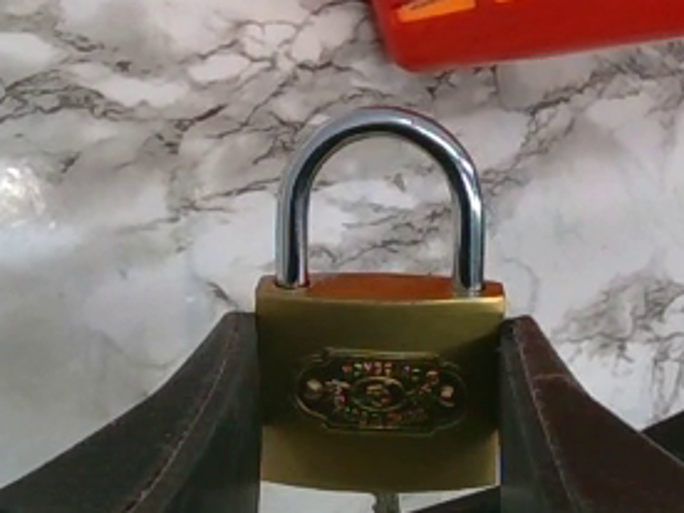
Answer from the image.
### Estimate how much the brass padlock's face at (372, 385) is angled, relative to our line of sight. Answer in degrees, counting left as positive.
3

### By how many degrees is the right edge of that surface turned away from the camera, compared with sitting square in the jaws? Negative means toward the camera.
0

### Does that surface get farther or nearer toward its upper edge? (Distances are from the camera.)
Nearer

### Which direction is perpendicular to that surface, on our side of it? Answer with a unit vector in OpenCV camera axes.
(-0.08, 0.35, -0.93)

